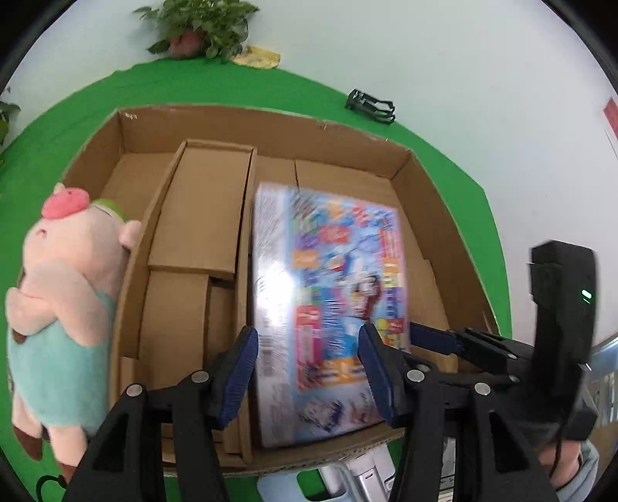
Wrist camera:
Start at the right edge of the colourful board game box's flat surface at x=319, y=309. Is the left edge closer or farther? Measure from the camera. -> Closer
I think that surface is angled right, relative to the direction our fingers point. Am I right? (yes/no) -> Yes
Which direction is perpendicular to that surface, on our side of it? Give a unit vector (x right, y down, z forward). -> [0.38, -0.25, -0.89]
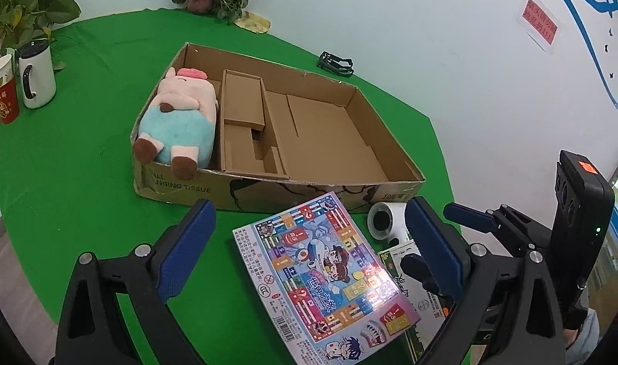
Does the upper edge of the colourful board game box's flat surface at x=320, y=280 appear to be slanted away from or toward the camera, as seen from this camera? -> Away
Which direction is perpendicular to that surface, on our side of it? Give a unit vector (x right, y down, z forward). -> [0.03, -0.57, -0.82]
